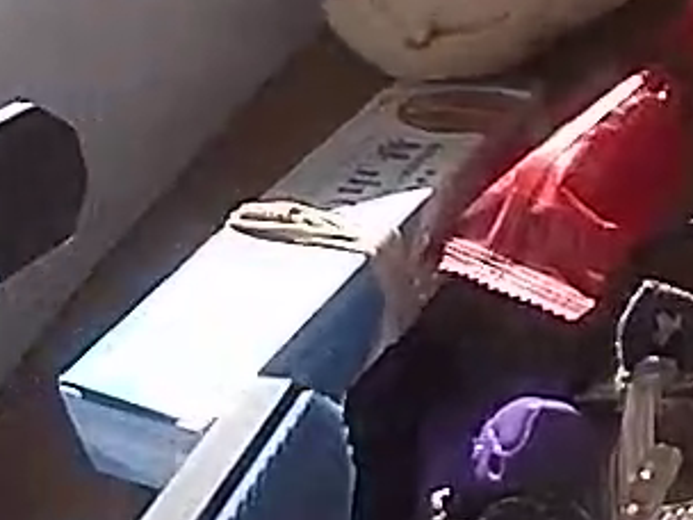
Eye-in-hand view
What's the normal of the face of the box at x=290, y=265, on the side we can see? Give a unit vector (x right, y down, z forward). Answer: x=-0.21, y=-0.83, z=-0.51
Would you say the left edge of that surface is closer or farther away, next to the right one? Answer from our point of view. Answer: Farther away.
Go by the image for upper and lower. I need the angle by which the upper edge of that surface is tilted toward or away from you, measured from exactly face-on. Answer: Away by 59 degrees.
